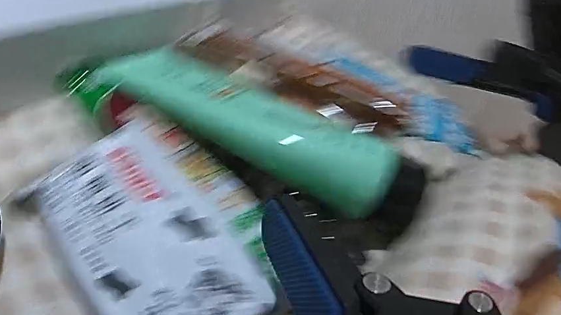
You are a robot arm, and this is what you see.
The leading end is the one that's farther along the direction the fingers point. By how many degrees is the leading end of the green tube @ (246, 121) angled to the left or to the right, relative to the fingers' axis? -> to the left by 53 deg
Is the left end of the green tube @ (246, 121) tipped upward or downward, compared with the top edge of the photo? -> upward
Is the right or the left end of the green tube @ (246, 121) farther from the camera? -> the left end
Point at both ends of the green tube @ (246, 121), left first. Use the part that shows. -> (103, 50) and (387, 195)
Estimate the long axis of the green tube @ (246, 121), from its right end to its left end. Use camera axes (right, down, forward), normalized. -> (-0.88, -0.46, 0.09)
